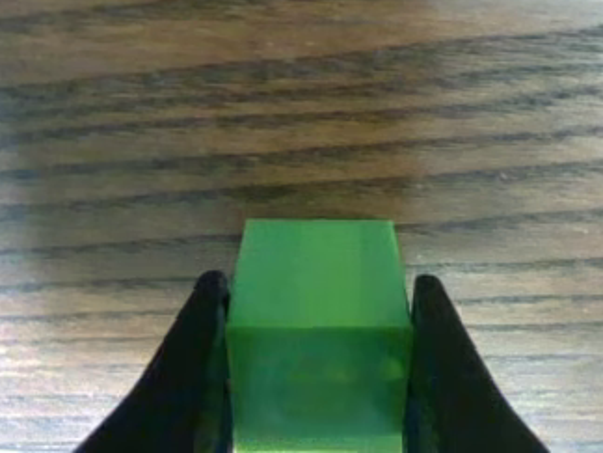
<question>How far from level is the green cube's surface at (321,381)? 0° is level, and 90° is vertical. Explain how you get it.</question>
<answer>Normal (right, down, forward): (-0.03, 0.42, -0.91)
Up: (-0.02, 0.55, -0.83)
Result: 9°</answer>
